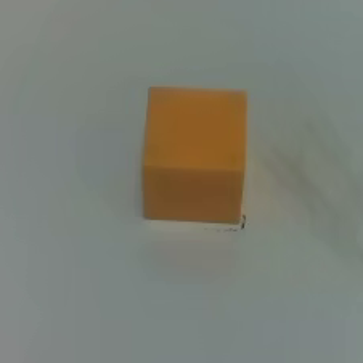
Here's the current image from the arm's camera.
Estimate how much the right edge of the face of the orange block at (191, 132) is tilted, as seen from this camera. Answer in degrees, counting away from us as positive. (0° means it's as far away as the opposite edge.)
0
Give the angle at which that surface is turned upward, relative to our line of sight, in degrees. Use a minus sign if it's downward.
32
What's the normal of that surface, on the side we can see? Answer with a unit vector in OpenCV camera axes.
(-0.01, -0.49, -0.87)
